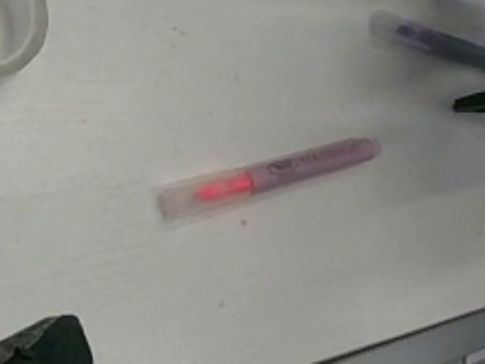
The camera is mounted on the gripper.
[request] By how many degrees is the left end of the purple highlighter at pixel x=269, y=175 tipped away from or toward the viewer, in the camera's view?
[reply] 35° toward the viewer
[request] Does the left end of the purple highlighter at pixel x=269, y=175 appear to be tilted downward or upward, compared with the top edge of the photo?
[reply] downward
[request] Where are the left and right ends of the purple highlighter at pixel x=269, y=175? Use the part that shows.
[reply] x=159, y=205 and x=378, y=145
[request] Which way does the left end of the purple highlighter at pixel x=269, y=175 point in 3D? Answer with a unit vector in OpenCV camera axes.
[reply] (-0.81, 0.23, -0.54)
